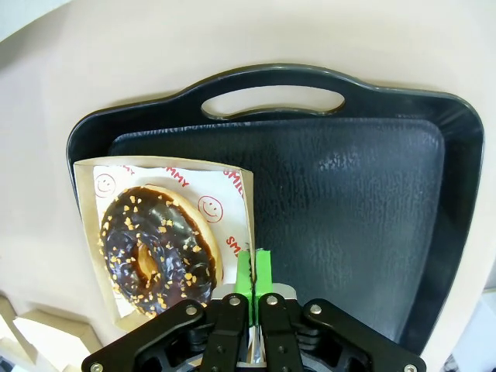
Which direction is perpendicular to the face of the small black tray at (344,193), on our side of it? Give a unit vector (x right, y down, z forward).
[-0.09, 0.32, -0.94]
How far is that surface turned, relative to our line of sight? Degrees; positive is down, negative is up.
21
